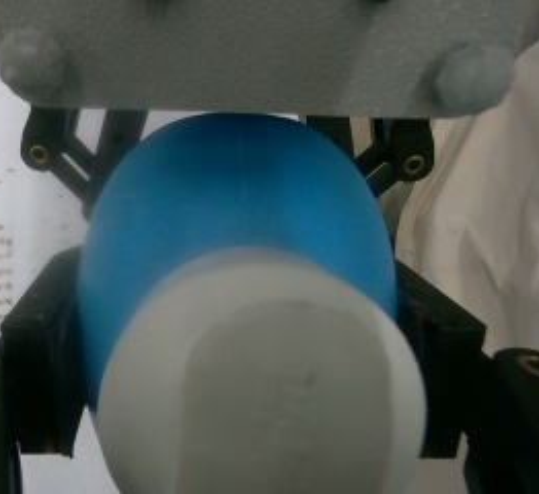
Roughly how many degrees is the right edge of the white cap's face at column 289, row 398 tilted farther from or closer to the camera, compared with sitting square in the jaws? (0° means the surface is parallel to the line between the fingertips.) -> farther from the camera by 1 deg
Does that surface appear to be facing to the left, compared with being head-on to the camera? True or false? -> false
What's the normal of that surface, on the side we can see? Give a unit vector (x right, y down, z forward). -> [0.22, 0.06, -0.97]
